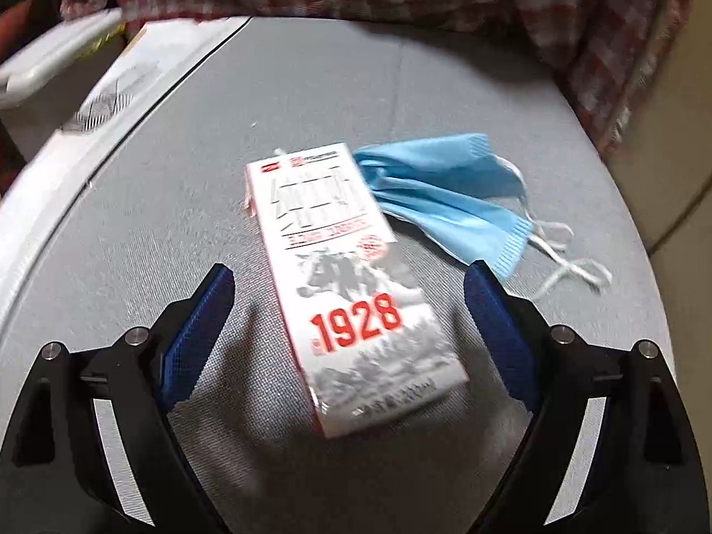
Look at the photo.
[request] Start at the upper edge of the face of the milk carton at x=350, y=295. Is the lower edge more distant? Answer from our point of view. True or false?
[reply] False
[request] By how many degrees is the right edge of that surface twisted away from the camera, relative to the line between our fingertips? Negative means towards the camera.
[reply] 2
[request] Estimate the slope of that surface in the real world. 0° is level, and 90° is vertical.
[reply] 1°
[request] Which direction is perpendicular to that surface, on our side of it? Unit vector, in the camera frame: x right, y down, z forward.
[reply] x=0.07, y=-0.47, z=-0.88
